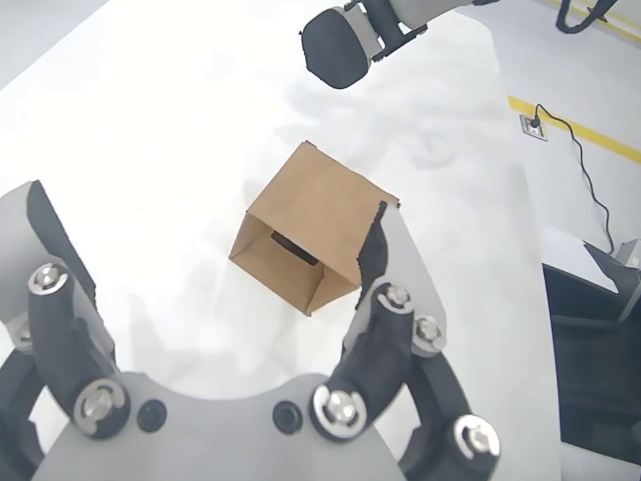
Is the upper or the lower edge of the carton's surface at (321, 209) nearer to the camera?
the lower edge

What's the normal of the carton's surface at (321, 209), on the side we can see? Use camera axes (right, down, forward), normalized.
x=0.34, y=-0.35, z=-0.87

